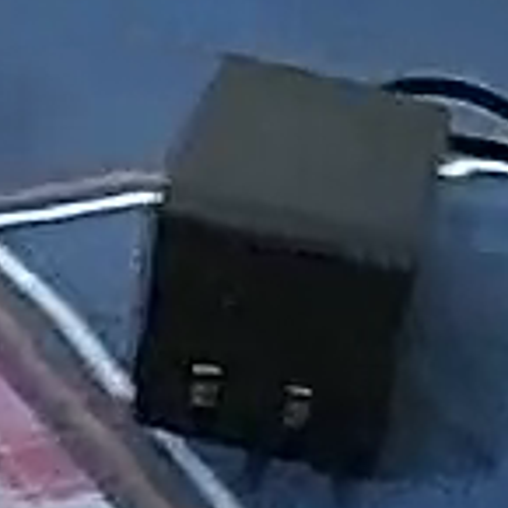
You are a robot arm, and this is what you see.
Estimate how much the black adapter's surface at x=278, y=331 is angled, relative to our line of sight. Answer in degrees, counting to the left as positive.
6

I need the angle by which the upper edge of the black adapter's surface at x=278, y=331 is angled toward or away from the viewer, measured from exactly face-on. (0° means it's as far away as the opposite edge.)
24 degrees toward

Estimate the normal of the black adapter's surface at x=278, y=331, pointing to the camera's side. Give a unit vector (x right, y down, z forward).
x=-0.11, y=0.38, z=-0.92

